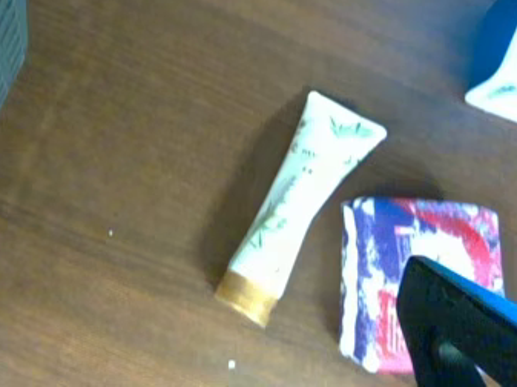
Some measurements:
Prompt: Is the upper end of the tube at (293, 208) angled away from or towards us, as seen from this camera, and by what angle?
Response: 15 deg away

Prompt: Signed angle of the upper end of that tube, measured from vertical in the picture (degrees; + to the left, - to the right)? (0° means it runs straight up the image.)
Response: -29

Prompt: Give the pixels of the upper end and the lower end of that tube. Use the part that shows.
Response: (348, 107) and (236, 310)

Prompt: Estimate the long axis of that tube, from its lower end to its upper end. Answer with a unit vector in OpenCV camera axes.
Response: x=0.49, y=-0.84, z=0.24

